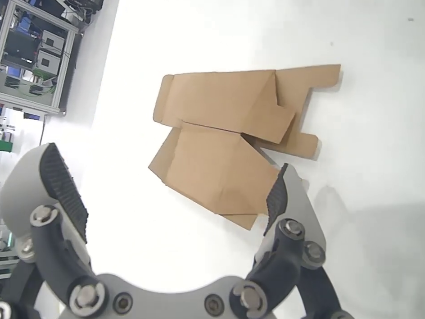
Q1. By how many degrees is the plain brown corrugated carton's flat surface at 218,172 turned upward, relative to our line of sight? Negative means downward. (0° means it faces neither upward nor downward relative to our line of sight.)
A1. 8

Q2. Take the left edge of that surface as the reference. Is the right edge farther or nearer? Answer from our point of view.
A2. Nearer.

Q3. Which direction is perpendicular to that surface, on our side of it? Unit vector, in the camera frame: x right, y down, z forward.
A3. (-0.54, -0.17, -0.82)

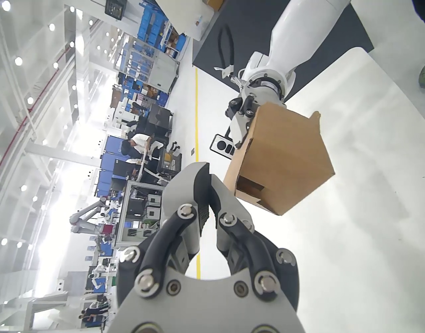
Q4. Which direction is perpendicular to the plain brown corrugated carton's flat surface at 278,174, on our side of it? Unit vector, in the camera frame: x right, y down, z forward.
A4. (-0.29, 0.56, -0.78)

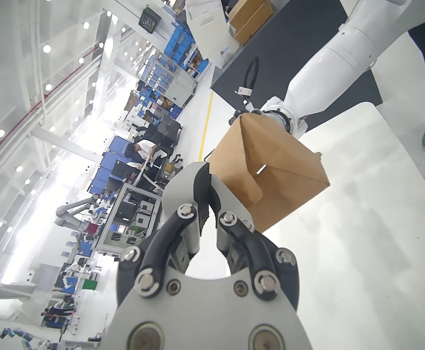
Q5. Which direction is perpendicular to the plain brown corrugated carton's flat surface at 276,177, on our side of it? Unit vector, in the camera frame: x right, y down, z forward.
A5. (-0.41, 0.24, -0.88)

